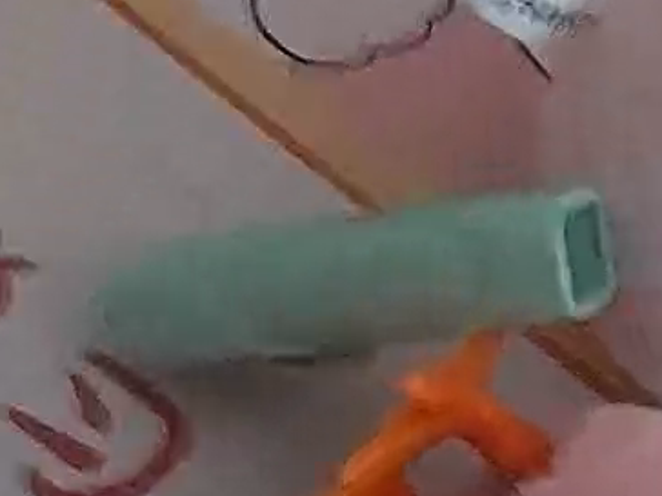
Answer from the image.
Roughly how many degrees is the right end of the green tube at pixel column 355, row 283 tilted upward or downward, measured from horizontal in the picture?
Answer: upward by 9 deg
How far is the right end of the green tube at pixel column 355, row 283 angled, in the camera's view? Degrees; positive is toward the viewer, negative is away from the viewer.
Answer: 25
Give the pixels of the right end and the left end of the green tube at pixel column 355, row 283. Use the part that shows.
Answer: column 611, row 246 and column 100, row 323
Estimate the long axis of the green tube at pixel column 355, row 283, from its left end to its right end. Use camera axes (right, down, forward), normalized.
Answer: x=0.89, y=-0.14, z=-0.42
